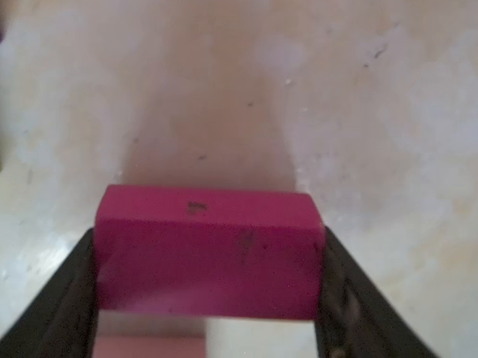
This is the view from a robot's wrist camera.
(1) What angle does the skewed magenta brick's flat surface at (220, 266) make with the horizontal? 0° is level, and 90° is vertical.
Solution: 1°
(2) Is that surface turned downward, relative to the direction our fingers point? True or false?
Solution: false
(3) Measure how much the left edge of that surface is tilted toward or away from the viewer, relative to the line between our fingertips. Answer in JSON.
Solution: {"direction": "none", "degrees": 0}
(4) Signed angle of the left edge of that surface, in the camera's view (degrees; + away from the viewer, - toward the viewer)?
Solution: -4
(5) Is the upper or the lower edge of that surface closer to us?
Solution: the upper edge
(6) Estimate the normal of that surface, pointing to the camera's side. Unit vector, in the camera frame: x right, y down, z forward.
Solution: x=0.12, y=0.43, z=-0.89
